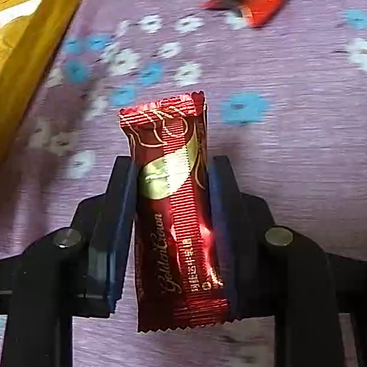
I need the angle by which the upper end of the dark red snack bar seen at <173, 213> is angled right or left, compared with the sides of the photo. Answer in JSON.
{"direction": "left", "degrees": 4}
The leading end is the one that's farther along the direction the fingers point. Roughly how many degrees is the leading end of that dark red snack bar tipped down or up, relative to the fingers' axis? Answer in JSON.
{"direction": "up", "degrees": 41}
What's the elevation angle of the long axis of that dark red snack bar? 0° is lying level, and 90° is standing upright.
13°
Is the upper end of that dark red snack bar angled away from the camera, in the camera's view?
Yes
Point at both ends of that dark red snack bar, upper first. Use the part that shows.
<165, 94> and <181, 330>
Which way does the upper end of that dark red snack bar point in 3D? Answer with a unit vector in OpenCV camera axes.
(-0.08, -0.96, 0.27)
